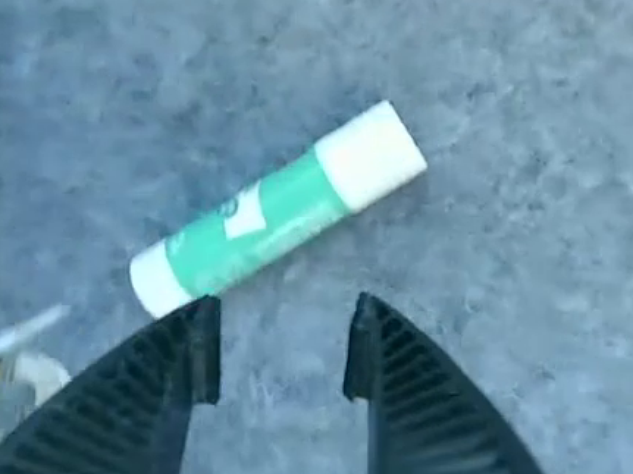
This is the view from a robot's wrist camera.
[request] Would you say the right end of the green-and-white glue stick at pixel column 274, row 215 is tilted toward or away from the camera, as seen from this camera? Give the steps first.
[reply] Ends: right column 410, row 135; left column 137, row 296
Axis, left to right (right, down, forward): [0.85, -0.49, -0.18]
Result: Toward the camera.
